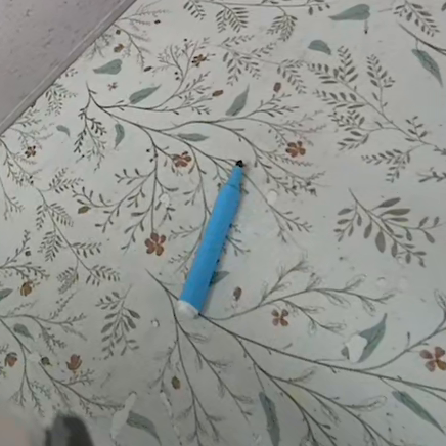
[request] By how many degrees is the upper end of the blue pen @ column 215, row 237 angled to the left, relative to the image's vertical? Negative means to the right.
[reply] -20
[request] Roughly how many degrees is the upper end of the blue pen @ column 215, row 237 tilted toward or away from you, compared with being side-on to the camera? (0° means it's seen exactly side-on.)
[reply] 25 deg away from me.
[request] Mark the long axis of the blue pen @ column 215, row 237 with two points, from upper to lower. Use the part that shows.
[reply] column 241, row 162 and column 187, row 313
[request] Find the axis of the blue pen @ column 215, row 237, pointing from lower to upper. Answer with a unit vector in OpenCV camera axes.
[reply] x=0.33, y=-0.84, z=0.43
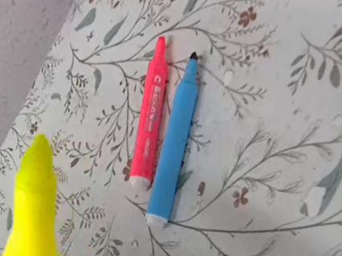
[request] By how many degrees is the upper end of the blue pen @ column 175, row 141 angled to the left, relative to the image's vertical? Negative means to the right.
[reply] -14
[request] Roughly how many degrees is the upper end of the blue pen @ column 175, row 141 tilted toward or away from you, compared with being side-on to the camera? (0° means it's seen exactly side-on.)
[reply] 24 deg away from me.
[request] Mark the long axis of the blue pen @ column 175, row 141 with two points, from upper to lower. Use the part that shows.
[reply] column 196, row 53 and column 155, row 224
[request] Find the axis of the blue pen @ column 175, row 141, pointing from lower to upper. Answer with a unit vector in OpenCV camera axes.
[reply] x=0.22, y=-0.88, z=0.42
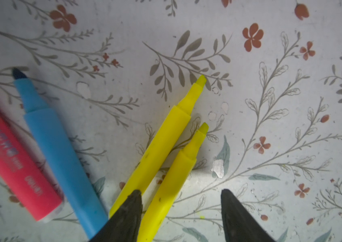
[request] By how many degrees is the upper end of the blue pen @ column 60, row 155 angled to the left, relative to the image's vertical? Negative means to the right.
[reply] 27
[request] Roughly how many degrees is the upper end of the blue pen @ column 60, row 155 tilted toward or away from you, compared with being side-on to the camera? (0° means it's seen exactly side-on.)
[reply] 8 deg toward me.
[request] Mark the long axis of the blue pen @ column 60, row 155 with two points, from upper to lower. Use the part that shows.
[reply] column 16, row 68 and column 99, row 230
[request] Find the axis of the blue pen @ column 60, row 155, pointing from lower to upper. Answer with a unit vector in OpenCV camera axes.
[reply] x=-0.33, y=-0.93, z=-0.18
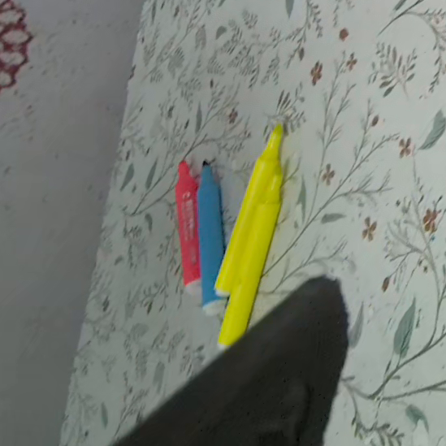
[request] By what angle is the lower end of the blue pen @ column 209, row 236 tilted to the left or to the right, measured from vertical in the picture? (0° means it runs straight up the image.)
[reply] 0 deg.
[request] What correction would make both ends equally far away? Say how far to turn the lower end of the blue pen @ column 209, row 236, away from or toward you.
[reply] Turn it 24 deg away from me.
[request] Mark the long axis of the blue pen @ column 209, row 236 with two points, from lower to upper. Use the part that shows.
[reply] column 210, row 315 and column 209, row 161
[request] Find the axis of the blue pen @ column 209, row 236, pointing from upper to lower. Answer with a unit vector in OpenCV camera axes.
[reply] x=0.10, y=0.90, z=-0.41
